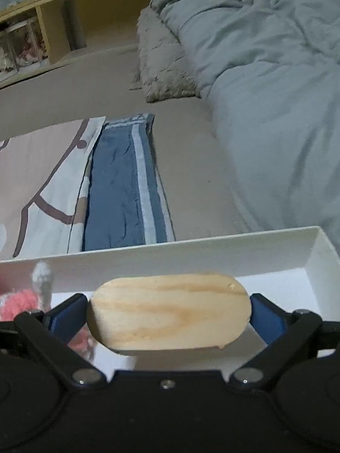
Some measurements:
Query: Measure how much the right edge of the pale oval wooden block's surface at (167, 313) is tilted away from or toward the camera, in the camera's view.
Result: 1° toward
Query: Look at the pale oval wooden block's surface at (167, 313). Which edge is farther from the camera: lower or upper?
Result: Upper
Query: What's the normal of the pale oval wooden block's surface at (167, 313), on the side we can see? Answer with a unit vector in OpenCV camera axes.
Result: x=0.00, y=-0.51, z=-0.86
